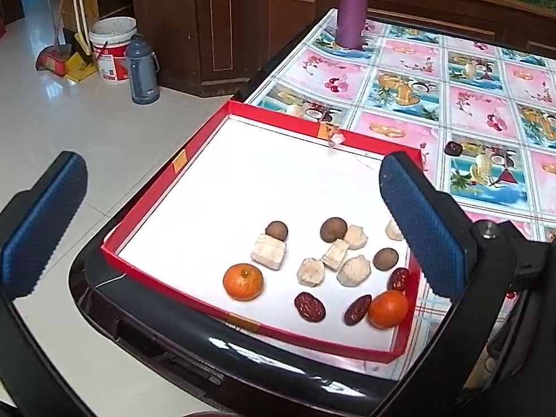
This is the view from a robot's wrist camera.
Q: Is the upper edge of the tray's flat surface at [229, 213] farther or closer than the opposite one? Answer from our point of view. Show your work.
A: Normal (right, down, forward): x=0.11, y=-0.62, z=-0.78
Result: farther
